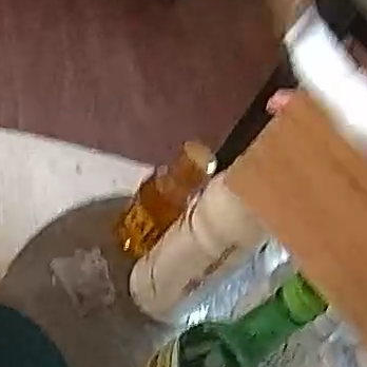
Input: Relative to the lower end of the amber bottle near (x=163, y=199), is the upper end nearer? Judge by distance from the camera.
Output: Yes
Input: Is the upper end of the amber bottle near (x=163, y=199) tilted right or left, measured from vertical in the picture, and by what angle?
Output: 40° right
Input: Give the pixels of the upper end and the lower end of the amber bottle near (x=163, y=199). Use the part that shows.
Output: (x=206, y=145) and (x=119, y=251)
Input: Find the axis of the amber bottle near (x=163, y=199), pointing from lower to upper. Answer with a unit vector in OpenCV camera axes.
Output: x=0.59, y=-0.68, z=-0.42
